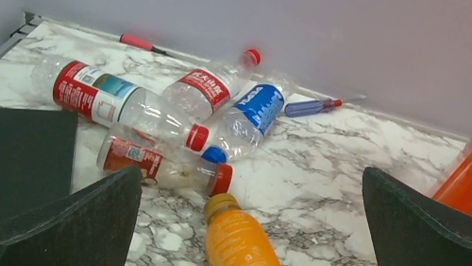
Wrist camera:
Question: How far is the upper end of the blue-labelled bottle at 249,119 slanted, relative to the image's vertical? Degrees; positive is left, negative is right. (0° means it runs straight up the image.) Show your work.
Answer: Ends: upper 284,74; lower 213,165
Result: -38

